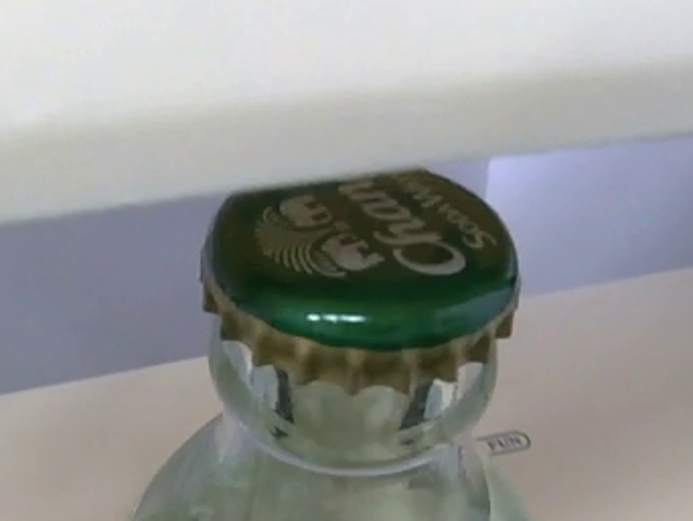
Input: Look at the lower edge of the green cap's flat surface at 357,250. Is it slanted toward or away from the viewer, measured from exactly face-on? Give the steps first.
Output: Normal (right, down, forward): x=0.00, y=-0.81, z=-0.58
Result: Toward.
